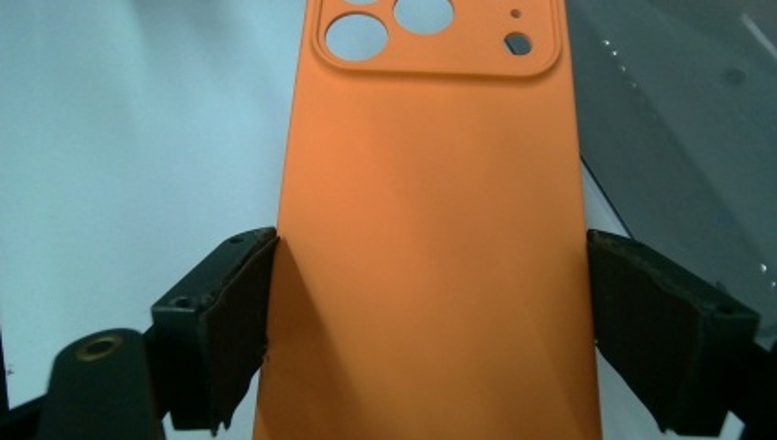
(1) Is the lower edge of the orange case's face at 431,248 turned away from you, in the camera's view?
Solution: No
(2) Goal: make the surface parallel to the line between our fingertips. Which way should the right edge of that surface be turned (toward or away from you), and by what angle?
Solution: Turn it away from me by 2°
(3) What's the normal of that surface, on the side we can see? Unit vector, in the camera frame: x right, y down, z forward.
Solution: (-0.03, -0.23, -0.97)
